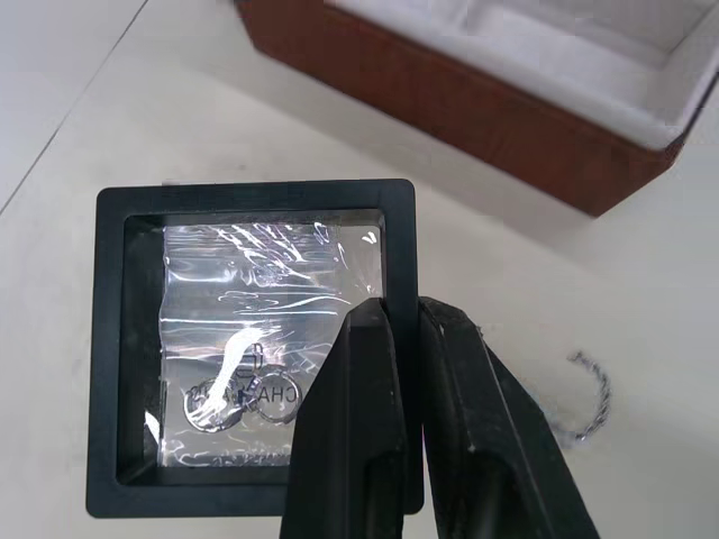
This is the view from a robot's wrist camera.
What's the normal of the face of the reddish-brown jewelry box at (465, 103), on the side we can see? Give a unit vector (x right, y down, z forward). x=-0.51, y=0.85, z=-0.11
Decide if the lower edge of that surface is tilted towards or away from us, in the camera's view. away from us
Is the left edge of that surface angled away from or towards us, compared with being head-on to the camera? away from us
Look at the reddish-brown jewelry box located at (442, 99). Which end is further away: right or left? the left end
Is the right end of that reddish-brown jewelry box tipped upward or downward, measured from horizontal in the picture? downward
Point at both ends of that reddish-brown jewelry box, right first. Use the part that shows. (649, 198) and (235, 2)
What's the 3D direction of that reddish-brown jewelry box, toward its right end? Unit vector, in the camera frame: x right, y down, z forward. x=0.85, y=0.49, z=-0.18
